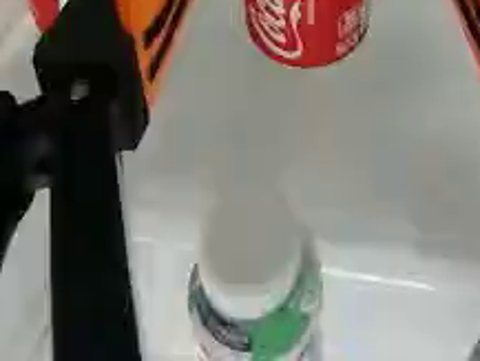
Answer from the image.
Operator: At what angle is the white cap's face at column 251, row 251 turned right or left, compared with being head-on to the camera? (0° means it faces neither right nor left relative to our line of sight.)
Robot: 1° left
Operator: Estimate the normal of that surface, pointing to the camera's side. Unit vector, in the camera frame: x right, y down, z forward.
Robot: [-0.03, -0.17, -0.98]
